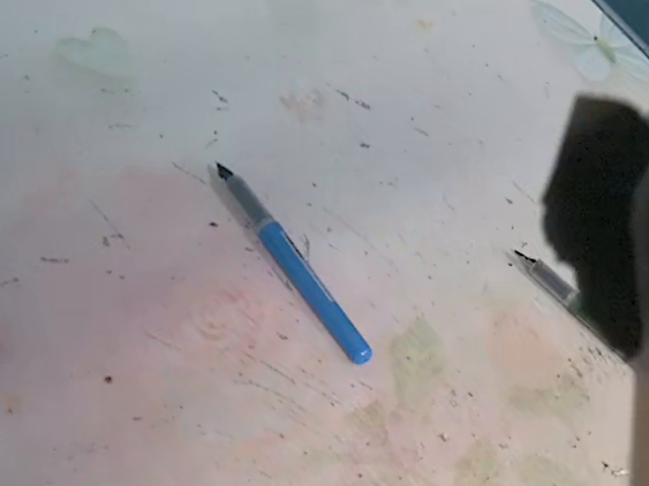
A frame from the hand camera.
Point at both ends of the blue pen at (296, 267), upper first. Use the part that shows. (219, 163) and (365, 363)
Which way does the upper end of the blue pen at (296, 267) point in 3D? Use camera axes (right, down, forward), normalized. (-0.53, -0.71, 0.46)
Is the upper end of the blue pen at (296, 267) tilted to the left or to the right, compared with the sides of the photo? Left
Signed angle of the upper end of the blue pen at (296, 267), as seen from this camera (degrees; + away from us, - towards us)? 28
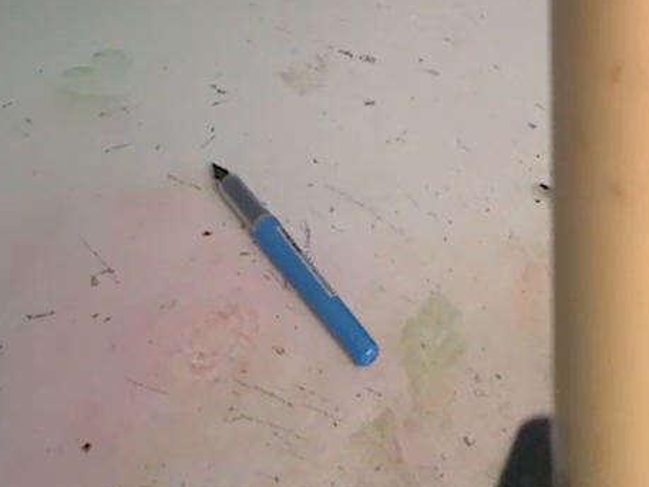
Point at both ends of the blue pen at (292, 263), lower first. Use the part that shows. (373, 362) and (213, 165)
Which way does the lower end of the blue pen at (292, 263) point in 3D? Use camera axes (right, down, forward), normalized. (0.61, 0.66, -0.43)
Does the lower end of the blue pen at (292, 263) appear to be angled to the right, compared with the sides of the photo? Yes
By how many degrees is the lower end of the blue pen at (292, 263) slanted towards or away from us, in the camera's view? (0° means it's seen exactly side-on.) 27° towards
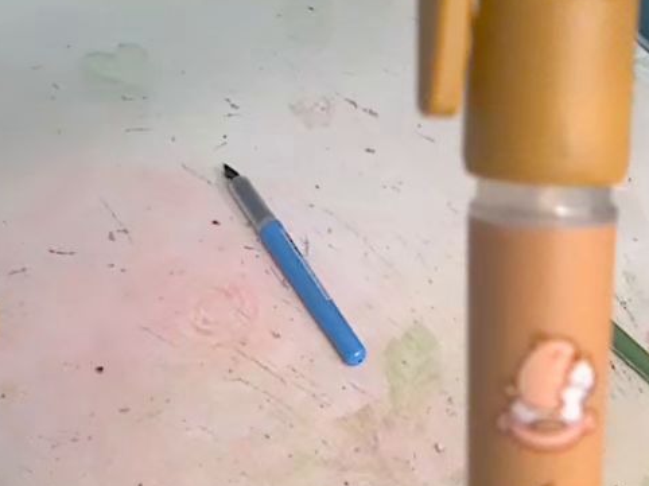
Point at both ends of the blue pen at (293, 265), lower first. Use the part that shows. (360, 364) and (224, 164)
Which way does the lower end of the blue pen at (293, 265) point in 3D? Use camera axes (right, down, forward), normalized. (0.52, 0.70, -0.48)
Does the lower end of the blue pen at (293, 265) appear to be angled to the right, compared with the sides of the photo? Yes
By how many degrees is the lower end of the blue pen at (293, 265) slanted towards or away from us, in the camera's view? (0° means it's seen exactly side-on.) 29° towards
